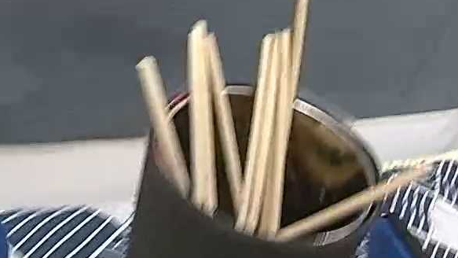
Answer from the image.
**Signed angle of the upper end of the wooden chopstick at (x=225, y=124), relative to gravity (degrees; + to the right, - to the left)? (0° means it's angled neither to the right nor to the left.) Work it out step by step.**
Ends: upper (x=209, y=32); lower (x=240, y=216)
Axis, lower to upper (right, down, forward): (-0.16, -0.96, -0.21)
Up: (0.25, -0.75, -0.61)
Result: -30

